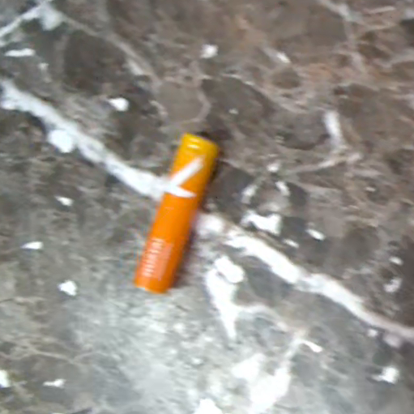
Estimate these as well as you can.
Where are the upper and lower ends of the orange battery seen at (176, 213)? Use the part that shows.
(202, 136) and (150, 292)

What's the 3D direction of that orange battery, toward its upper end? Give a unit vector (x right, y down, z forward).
(0.32, -0.94, -0.12)

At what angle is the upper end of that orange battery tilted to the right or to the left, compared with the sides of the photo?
18° to the right.

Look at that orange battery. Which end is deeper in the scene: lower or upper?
The lower end.

